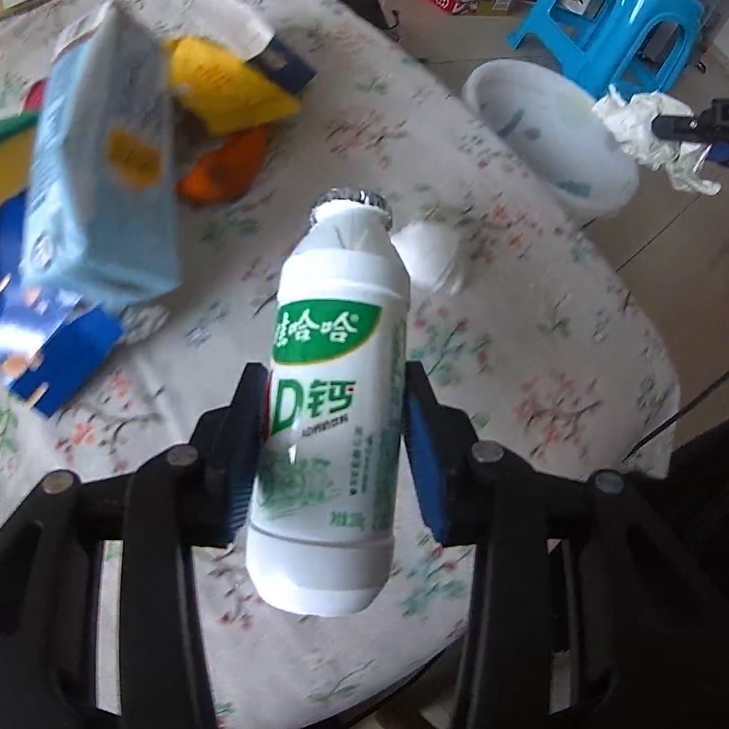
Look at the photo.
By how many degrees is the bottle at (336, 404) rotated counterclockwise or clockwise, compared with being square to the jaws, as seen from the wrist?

8° CW

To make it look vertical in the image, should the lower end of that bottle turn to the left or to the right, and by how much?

turn it 6° right

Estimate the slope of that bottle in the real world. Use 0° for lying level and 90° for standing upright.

6°

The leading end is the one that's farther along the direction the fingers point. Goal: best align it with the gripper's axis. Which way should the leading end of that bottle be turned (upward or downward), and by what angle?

turn it 52° down

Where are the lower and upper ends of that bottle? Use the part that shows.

(312, 614) and (358, 190)

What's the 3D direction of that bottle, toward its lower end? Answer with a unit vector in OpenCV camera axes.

(-0.08, 0.98, -0.18)

